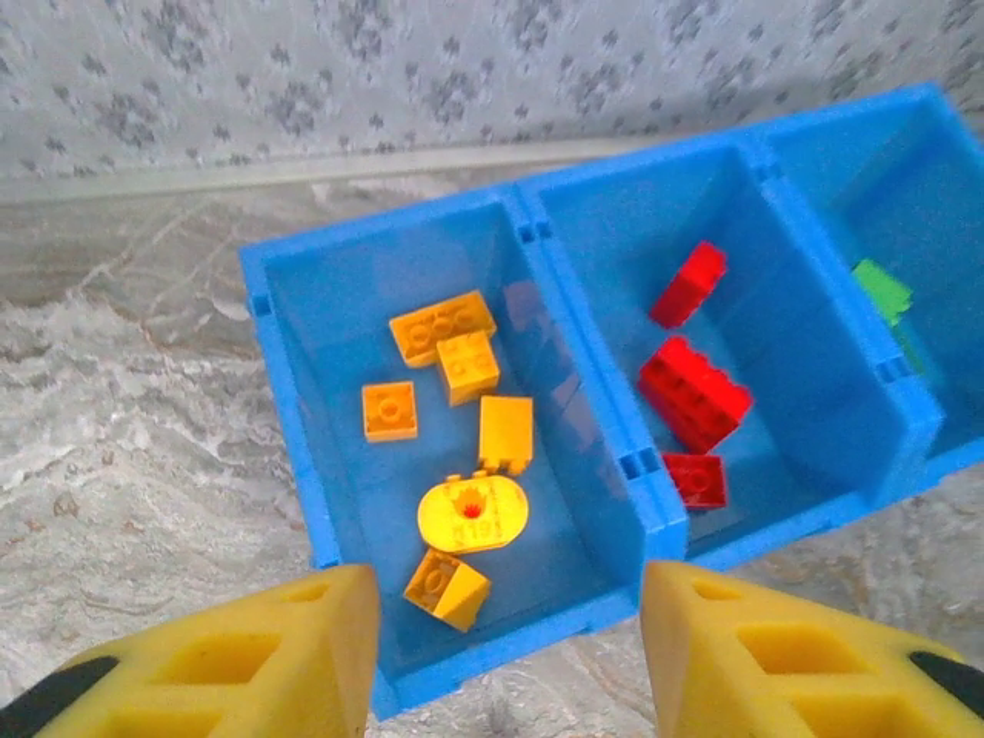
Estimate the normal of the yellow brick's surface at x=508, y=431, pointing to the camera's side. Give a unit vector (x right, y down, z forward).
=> [0.09, -0.35, -0.93]
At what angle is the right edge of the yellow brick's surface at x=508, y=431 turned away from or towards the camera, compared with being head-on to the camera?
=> Away from the camera by 7 degrees
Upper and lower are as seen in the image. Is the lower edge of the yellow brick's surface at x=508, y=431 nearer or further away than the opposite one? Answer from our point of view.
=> Nearer
